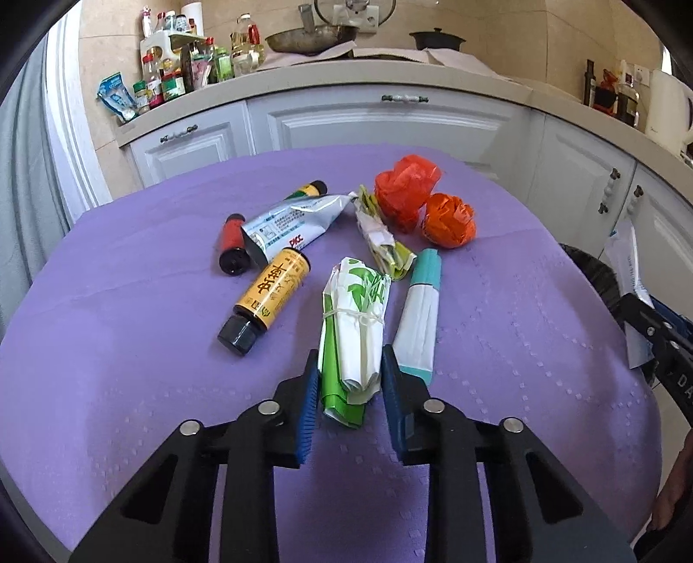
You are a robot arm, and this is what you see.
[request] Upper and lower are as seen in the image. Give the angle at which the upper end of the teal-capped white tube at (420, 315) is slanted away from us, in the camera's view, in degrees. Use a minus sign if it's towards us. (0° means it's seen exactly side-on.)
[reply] 34
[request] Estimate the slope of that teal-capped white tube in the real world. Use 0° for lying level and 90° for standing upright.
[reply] 7°
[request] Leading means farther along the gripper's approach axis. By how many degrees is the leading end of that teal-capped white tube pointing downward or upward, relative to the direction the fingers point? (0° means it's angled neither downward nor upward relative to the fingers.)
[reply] 40° up
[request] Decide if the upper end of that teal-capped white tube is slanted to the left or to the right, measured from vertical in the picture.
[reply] Right
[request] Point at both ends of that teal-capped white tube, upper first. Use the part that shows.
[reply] (429, 248) and (407, 382)
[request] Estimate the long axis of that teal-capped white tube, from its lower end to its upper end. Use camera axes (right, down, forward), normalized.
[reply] x=0.29, y=-0.76, z=0.58
